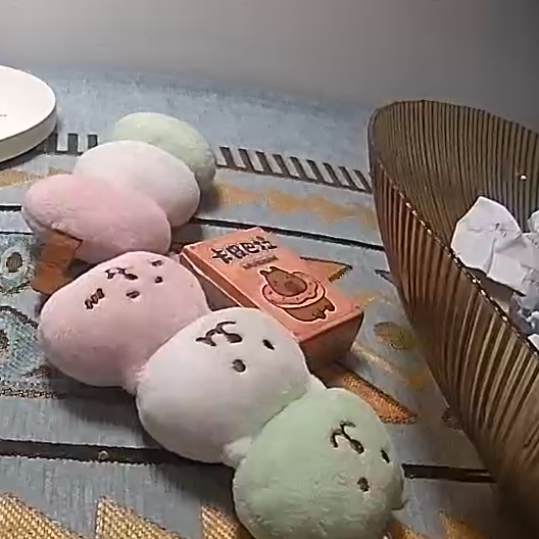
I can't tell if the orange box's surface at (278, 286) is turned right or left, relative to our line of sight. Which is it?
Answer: right
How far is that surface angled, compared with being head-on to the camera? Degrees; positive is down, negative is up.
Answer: -57
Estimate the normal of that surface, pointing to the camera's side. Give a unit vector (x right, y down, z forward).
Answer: x=0.26, y=-0.82, z=-0.51
